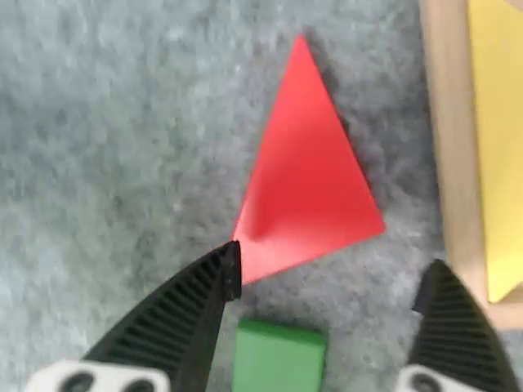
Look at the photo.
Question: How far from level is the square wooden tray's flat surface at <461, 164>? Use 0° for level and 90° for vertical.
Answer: 1°

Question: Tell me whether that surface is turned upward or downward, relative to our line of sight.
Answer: downward

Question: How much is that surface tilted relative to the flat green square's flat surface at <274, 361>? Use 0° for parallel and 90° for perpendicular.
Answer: 2°

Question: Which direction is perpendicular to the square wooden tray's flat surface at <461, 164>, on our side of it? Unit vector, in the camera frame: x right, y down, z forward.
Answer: (-0.25, 0.25, -0.94)

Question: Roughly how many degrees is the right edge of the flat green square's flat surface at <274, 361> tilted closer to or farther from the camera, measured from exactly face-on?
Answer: closer to the camera by 18°

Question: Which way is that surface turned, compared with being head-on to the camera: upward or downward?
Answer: downward

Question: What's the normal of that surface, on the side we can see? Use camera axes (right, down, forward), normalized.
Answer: (-0.27, 0.23, -0.93)

